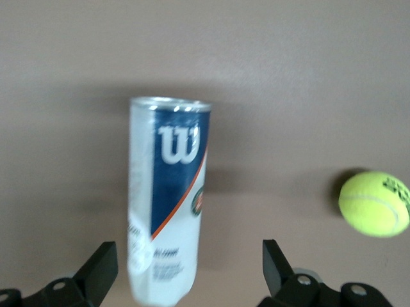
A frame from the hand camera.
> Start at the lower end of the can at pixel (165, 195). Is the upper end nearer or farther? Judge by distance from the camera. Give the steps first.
Ends: upper (168, 97); lower (161, 306)
Axis, lower to upper (right, down, forward): (0.08, -0.96, -0.26)
Result: nearer
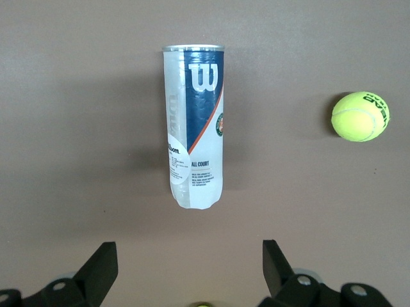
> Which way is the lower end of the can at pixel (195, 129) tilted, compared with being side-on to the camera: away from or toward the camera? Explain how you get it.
Ends: lower (196, 209); upper (193, 44)
Axis, upper to lower (right, down, forward): (0.00, 0.94, 0.34)
Result: away from the camera
